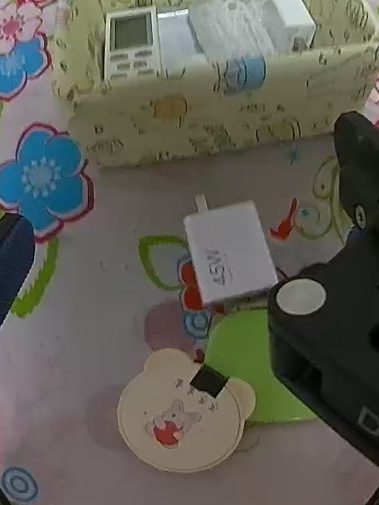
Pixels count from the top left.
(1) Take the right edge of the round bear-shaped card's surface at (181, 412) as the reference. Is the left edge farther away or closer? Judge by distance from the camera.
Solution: farther away
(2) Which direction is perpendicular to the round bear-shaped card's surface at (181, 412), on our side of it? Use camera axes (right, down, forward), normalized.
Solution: (-0.16, -0.15, -0.98)
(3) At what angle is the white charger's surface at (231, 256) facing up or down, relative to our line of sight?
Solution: 14° up
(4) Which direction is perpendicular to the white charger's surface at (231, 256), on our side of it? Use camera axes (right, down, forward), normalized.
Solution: (-0.02, -0.24, -0.97)
